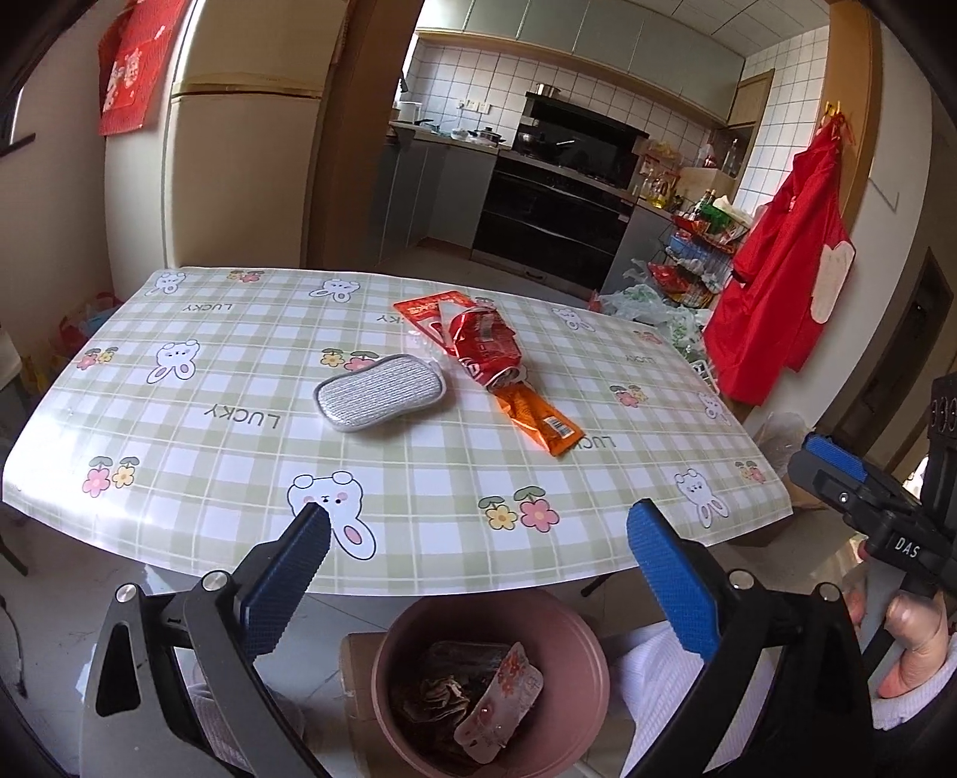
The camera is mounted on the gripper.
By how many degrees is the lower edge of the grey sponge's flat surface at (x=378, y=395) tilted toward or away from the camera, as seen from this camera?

49 degrees toward the camera

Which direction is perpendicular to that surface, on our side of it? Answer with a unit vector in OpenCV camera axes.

(0.25, -0.76, -0.60)

